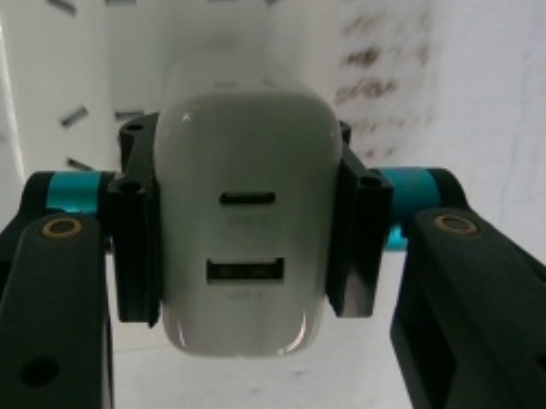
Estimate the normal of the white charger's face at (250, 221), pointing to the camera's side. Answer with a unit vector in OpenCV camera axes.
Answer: x=0.22, y=0.39, z=-0.90
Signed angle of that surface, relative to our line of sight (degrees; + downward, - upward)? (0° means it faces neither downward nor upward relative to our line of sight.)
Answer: 25
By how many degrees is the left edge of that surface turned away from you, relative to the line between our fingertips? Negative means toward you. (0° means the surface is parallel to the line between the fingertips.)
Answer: -2
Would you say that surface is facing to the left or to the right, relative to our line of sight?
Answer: Right.
